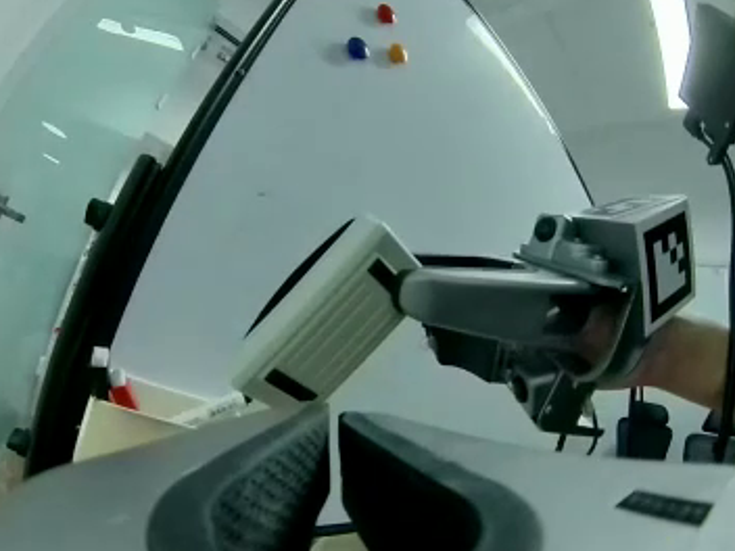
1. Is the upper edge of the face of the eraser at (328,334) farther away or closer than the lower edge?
Closer.
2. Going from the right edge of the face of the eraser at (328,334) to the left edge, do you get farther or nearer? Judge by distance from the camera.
Nearer.
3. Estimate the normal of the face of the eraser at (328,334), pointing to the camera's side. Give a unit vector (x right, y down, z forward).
(0.36, 0.25, -0.90)
